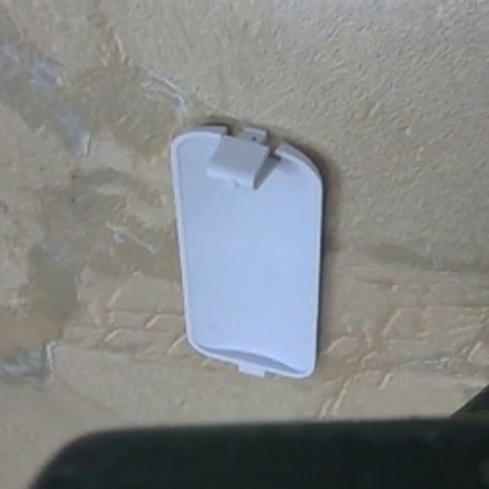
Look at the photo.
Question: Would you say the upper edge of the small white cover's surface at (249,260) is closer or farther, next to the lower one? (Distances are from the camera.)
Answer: closer

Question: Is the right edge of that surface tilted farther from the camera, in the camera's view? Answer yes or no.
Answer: no

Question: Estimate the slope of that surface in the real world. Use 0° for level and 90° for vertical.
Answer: 1°

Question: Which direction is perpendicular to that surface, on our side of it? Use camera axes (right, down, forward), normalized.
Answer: [-0.44, 0.62, -0.65]

